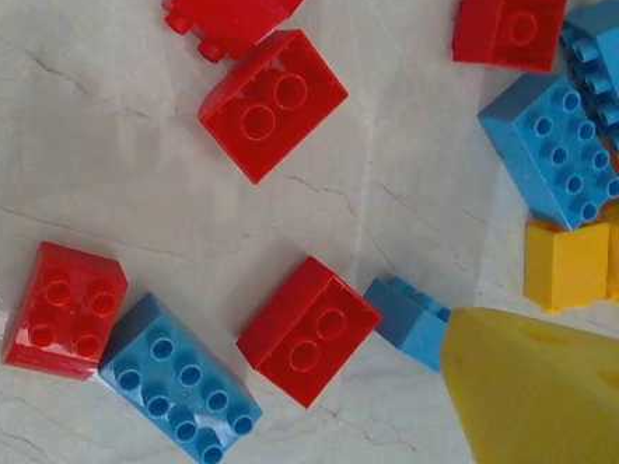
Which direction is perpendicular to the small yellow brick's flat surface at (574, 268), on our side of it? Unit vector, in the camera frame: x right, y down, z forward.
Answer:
x=0.44, y=0.32, z=-0.84
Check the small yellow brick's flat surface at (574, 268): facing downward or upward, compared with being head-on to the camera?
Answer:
down
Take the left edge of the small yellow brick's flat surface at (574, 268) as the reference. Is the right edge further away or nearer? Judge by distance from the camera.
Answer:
further away
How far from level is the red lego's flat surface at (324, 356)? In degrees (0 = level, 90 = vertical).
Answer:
7°
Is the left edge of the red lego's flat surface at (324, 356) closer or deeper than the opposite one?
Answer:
closer
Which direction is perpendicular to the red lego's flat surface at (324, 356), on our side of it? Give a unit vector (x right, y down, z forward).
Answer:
x=0.41, y=0.22, z=-0.88
